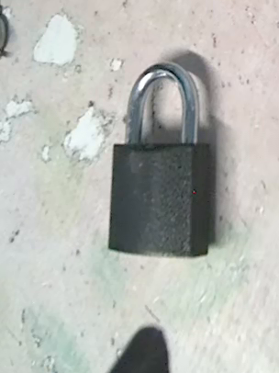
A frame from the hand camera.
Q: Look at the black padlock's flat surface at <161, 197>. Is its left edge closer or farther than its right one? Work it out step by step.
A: Normal (right, down, forward): x=-0.67, y=0.03, z=-0.75
Result: farther
